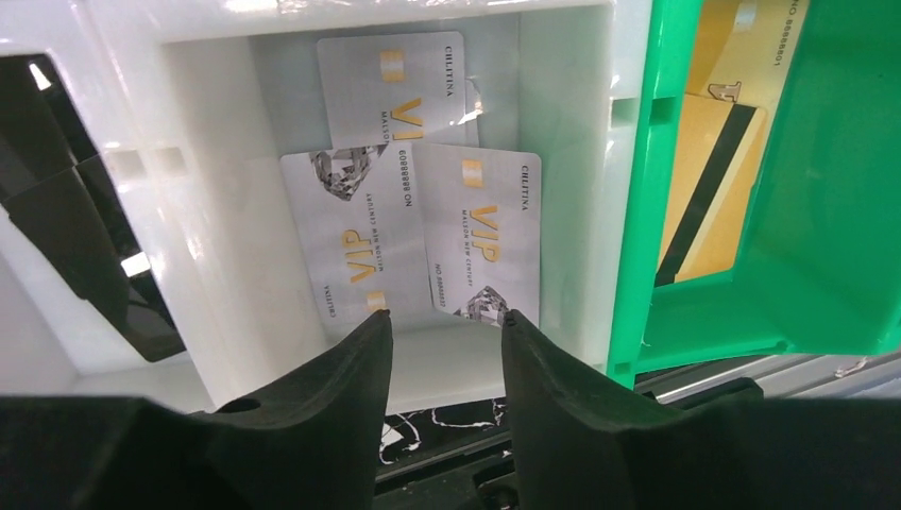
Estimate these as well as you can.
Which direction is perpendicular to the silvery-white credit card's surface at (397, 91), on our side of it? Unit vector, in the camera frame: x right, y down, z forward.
[0.18, 0.45, -0.87]
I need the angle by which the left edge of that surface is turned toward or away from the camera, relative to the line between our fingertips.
Toward the camera by 10 degrees
